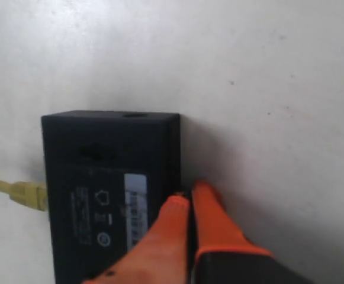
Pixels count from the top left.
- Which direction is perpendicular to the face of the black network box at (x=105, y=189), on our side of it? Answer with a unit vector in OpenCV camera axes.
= x=-0.39, y=0.19, z=-0.90
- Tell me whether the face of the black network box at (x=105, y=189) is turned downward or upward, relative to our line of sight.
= downward
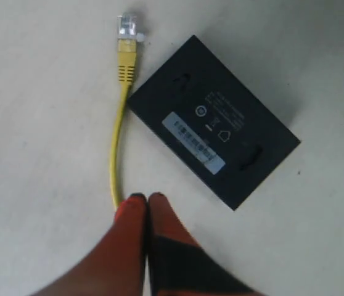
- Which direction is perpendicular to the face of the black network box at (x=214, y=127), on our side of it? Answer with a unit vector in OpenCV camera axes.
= x=0.11, y=0.01, z=-0.99
